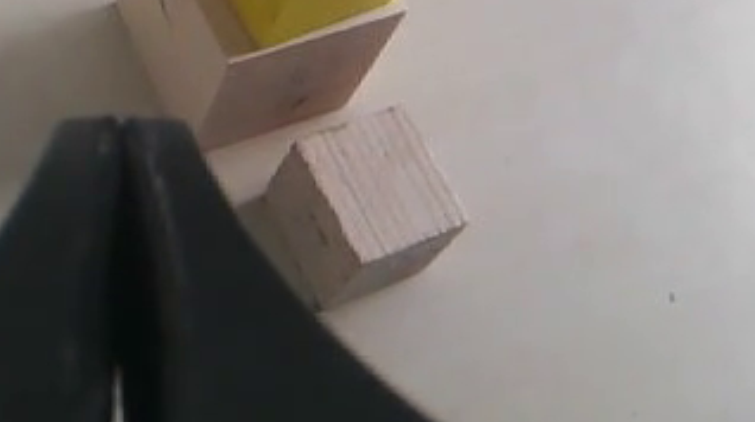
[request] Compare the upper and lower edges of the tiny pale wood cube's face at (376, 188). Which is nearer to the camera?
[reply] lower
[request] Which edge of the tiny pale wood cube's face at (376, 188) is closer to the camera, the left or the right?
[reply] left
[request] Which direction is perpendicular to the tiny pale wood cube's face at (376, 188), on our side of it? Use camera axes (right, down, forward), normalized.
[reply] [0.30, -0.42, -0.86]
